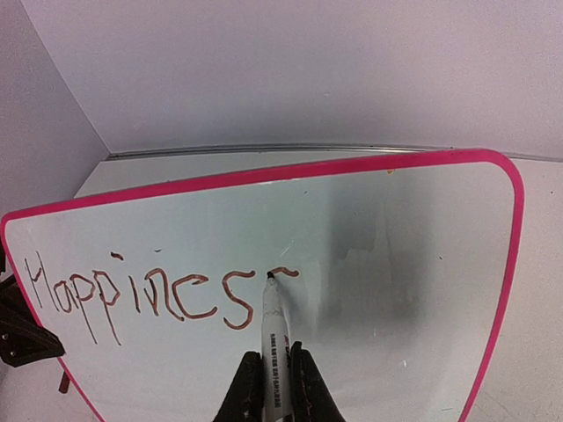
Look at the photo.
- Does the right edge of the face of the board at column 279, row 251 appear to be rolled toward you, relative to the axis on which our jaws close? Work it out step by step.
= Normal (right, down, forward): [-0.13, 0.30, -0.94]
Line between the fingertips: [1.00, -0.01, 0.02]
Result: yes
